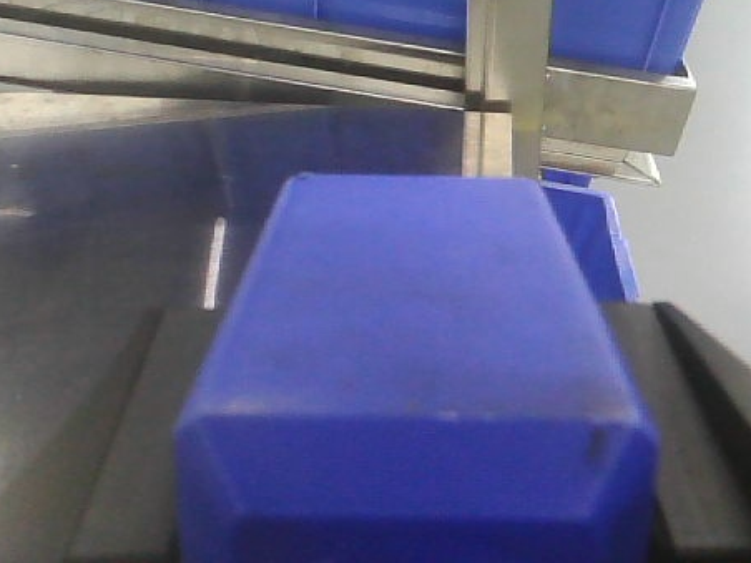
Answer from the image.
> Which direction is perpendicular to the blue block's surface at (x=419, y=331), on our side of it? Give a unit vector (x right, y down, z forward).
(-0.05, -0.86, -0.50)
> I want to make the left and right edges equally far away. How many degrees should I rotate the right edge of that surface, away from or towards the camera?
Turn it away from the camera by 3 degrees
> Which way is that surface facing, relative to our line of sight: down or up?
Up
